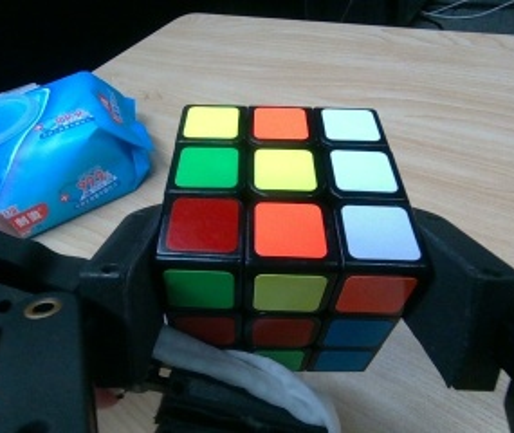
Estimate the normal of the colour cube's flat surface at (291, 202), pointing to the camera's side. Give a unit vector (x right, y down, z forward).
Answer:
(0.04, -0.64, -0.77)
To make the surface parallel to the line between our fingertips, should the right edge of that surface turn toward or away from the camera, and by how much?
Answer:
0 deg
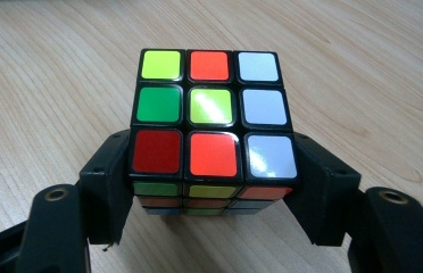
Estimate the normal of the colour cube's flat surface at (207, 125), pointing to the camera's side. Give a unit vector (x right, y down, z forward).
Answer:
(0.13, -0.42, -0.90)
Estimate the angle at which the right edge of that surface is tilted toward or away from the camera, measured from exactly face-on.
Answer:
7 deg away from the camera
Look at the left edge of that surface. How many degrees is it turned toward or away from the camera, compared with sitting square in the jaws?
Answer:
1 deg toward the camera
